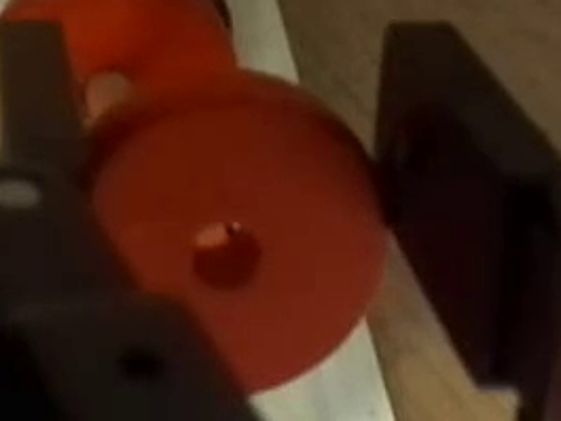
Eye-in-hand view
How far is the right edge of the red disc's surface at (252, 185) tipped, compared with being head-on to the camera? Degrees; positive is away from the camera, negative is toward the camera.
14
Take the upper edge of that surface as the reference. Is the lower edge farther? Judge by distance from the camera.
yep
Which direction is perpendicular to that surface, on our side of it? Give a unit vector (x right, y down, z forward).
[0.25, 0.18, -0.95]
